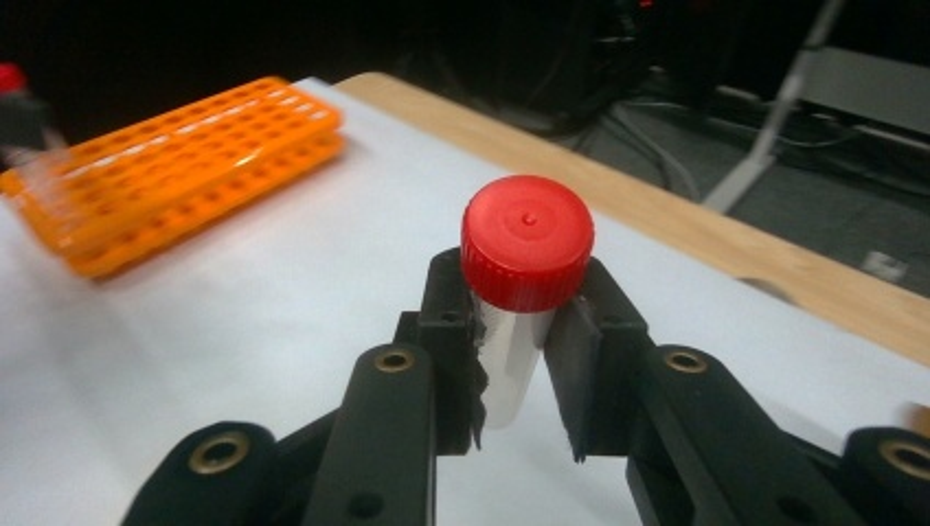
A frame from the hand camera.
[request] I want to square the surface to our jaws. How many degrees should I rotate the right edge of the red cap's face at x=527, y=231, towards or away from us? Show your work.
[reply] Normal (right, down, forward): [0.00, -0.53, -0.85]
Line between the fingertips: [1.00, 0.01, 0.01]
Result: 0°
